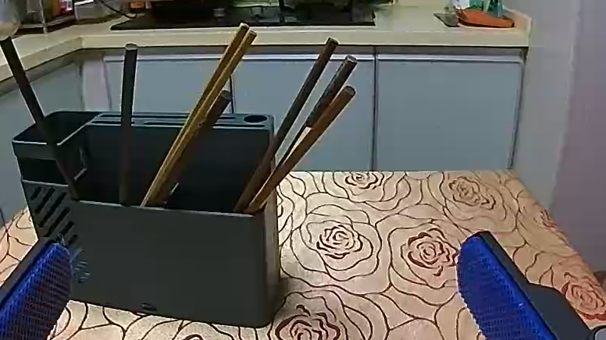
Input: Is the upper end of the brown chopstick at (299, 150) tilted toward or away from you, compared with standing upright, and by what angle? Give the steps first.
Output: Ends: upper (351, 85); lower (246, 213)
Axis, lower to upper (right, down, forward): [0.49, -0.57, -0.66]
Up: [-0.02, -0.90, -0.44]
Result: 25° toward
